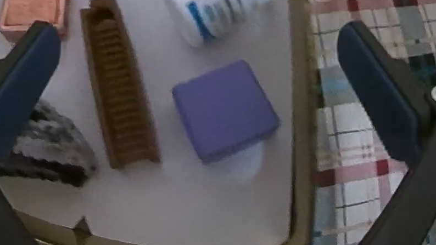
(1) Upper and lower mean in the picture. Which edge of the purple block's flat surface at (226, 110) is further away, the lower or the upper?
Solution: upper
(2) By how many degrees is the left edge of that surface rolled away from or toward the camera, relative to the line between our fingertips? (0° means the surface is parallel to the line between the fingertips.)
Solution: 5 degrees away
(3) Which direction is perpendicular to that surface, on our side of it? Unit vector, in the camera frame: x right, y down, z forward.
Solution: [-0.02, -0.21, -0.98]
